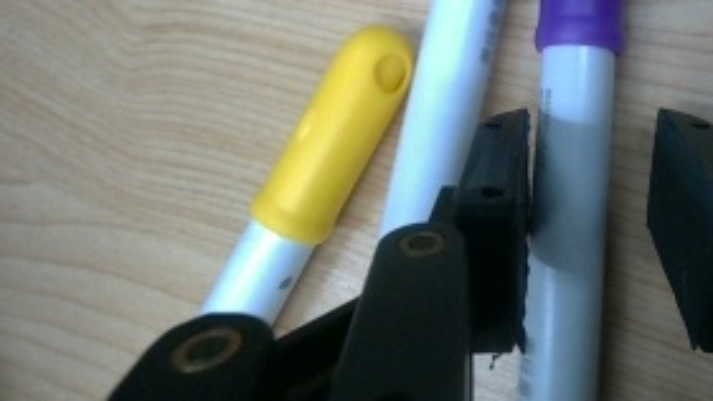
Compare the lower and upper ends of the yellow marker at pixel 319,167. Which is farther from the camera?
lower
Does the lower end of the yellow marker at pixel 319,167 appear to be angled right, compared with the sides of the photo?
no
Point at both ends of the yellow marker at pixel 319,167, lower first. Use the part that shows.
232,321 and 396,32
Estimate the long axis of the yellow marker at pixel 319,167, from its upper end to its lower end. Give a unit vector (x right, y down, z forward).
(-0.45, 0.84, 0.28)
